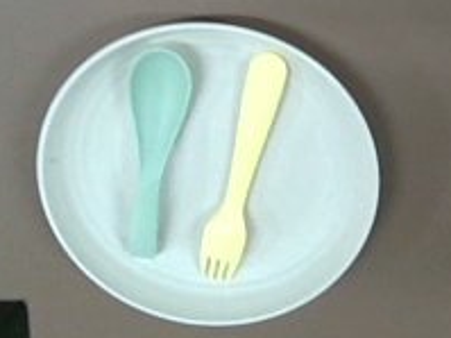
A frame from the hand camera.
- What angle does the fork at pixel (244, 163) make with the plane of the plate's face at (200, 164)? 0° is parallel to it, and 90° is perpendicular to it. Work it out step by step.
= Ends: upper (273, 52); lower (214, 279)
Axis, lower to upper (right, down, forward): x=0.21, y=-0.86, z=-0.46
Other normal: x=-0.13, y=0.44, z=-0.89
Result: 0°
